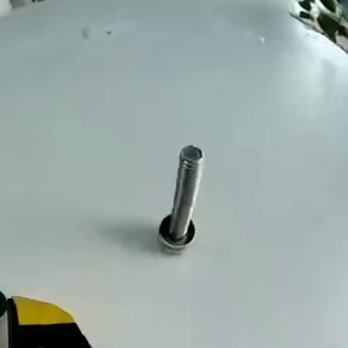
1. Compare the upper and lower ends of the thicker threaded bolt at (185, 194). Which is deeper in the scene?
lower
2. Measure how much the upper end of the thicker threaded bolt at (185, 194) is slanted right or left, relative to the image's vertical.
11° right
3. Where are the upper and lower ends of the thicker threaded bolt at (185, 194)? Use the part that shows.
(192, 145) and (174, 241)
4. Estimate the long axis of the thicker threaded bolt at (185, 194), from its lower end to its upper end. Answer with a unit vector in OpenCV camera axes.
x=0.08, y=-0.70, z=-0.71
